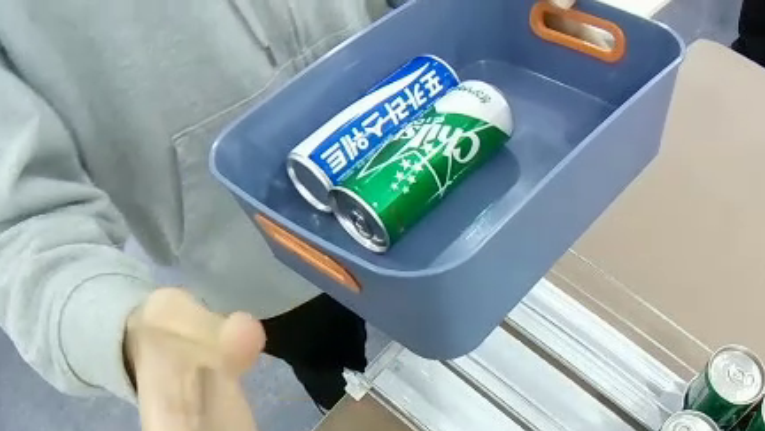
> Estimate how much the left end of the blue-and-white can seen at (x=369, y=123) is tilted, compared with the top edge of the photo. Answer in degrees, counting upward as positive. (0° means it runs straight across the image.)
-39
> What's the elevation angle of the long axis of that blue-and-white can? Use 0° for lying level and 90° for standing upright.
2°.
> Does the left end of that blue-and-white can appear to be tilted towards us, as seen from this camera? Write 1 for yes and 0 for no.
1
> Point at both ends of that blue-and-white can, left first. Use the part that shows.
(x=293, y=186) and (x=447, y=62)
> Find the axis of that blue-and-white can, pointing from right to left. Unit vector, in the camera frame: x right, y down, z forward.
(-0.67, 0.63, -0.39)
